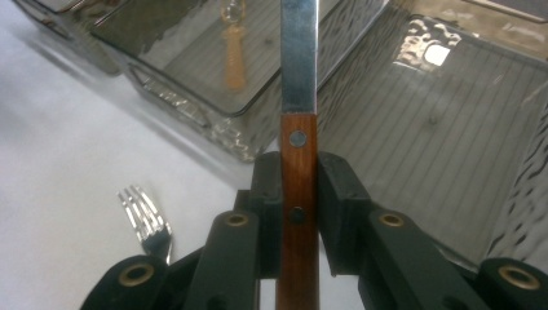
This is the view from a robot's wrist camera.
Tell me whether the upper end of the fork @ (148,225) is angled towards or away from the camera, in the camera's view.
away from the camera
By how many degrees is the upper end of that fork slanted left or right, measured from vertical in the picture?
left by 29°
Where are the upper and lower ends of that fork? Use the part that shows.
(127,186) and (169,263)
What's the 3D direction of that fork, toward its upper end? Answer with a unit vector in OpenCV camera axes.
(-0.62, -0.66, 0.44)
